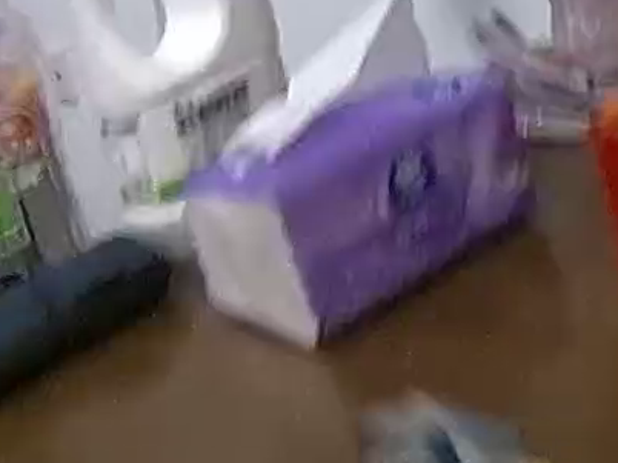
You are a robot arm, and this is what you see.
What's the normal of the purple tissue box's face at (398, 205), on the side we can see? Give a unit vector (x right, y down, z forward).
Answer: x=0.51, y=0.08, z=-0.86
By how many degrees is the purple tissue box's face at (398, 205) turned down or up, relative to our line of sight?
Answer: down by 4 deg
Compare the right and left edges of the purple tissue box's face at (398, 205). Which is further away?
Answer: right
